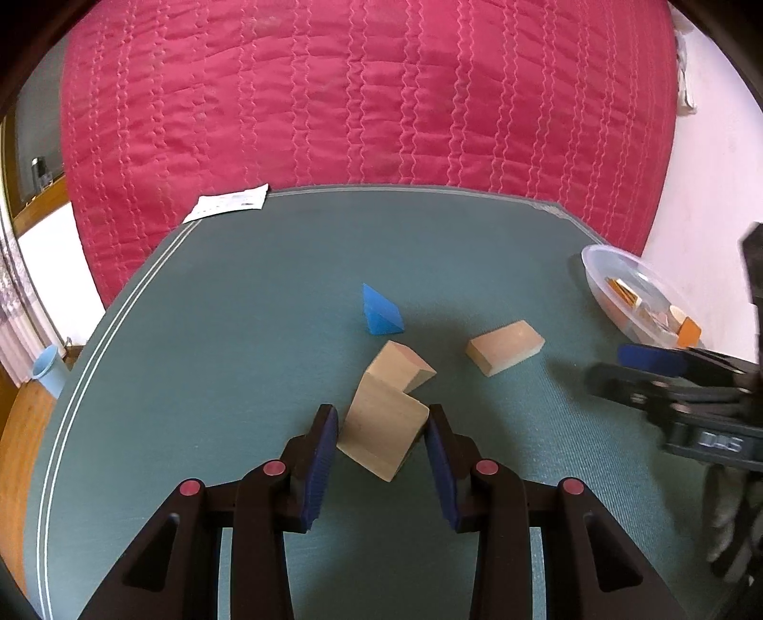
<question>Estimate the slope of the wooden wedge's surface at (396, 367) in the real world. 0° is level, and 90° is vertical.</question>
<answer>47°.</answer>
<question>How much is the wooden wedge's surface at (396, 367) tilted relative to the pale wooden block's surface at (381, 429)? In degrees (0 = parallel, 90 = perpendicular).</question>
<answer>16°.</answer>
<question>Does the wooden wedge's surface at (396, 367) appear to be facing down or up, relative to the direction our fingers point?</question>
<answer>Up.</answer>
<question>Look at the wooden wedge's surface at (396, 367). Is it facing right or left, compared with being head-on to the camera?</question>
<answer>Left.</answer>
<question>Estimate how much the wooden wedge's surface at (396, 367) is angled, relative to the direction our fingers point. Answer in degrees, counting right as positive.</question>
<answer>-36</answer>
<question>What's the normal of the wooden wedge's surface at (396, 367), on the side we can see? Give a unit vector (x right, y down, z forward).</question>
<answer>x=-0.54, y=-0.25, z=-0.80</answer>
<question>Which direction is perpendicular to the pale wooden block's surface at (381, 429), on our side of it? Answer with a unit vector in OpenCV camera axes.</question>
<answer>x=-0.41, y=-0.03, z=-0.91</answer>
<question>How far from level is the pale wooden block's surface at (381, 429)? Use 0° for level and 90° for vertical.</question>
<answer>54°.</answer>
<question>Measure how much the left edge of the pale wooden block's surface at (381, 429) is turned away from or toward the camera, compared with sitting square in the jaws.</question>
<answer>Away by 25°.</answer>
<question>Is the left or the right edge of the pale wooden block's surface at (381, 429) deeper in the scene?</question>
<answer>Left.</answer>
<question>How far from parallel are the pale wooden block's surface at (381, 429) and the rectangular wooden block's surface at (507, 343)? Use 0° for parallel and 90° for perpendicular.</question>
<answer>51°.</answer>
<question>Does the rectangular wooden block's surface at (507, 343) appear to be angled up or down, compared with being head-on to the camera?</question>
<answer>Up.</answer>
